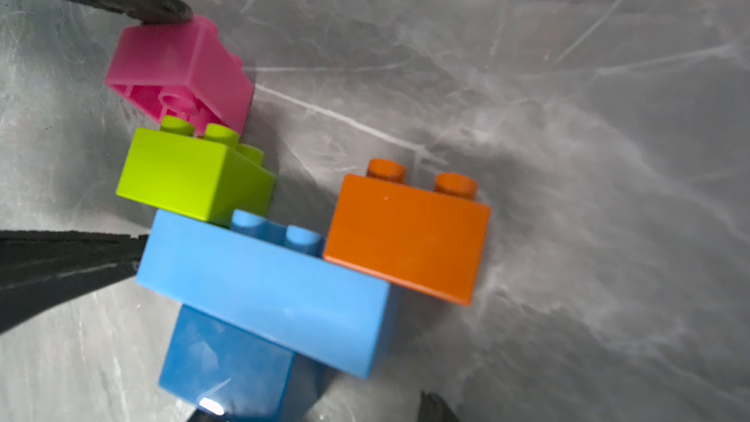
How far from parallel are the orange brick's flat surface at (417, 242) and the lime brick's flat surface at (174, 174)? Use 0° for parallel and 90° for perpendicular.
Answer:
5°.
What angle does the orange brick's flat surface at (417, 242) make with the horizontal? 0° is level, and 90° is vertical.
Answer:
6°.
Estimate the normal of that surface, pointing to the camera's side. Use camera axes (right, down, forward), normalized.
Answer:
(-0.04, -0.19, -0.98)
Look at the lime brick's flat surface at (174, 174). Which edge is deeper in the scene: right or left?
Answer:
Left.
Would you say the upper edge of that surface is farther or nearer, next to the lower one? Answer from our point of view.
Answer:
Farther.
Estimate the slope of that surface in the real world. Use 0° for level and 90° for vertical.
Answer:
6°.
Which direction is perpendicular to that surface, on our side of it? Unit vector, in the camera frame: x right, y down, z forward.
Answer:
(-0.08, -0.26, -0.96)
